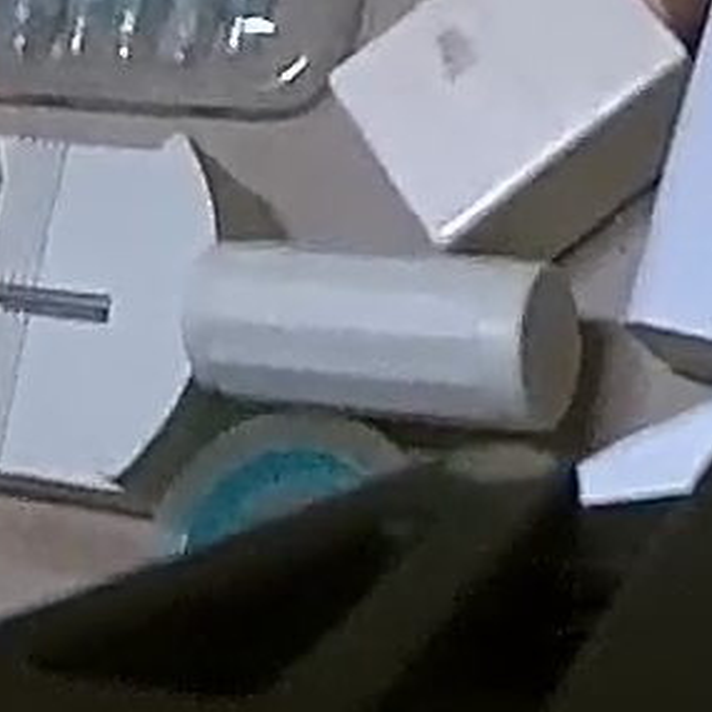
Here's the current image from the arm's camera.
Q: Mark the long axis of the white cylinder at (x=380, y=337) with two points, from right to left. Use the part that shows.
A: (x=580, y=353) and (x=181, y=317)
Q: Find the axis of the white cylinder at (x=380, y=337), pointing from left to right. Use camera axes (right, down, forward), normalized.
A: (0.88, 0.06, -0.46)
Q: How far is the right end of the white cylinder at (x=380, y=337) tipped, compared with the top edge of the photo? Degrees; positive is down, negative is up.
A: 5
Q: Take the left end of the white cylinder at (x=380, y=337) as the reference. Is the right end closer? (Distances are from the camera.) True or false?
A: True
